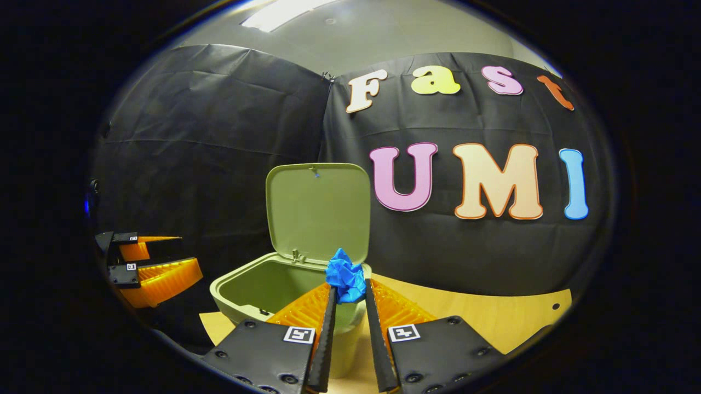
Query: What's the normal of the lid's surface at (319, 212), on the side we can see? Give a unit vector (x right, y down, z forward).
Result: x=-0.23, y=0.09, z=-0.97
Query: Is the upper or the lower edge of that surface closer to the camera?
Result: Upper.
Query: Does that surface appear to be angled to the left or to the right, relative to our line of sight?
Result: Left.
